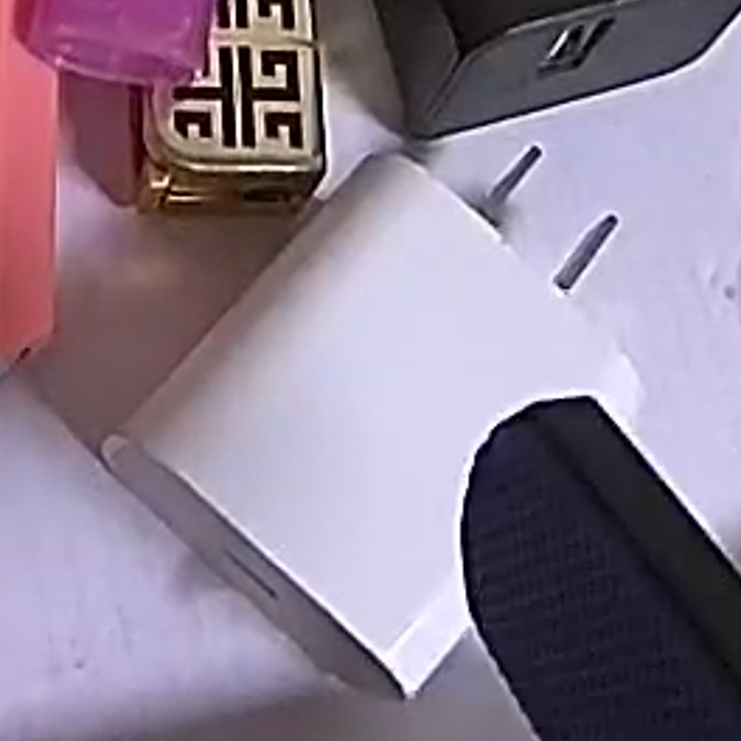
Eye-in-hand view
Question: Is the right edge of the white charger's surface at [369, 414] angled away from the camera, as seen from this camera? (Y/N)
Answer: Y

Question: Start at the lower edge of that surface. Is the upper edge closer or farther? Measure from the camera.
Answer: farther

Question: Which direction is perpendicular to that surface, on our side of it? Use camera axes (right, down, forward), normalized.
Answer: [0.27, -0.17, -0.95]

